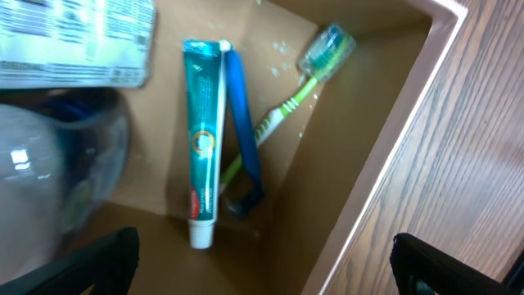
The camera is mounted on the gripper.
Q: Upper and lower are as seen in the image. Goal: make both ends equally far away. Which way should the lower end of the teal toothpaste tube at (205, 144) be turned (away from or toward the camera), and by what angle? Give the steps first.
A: Ends: lower (203, 248); upper (208, 39)
Axis, upper to lower (right, down, forward): (-0.04, 1.00, 0.06)
Result: Turn it toward the camera by 3 degrees
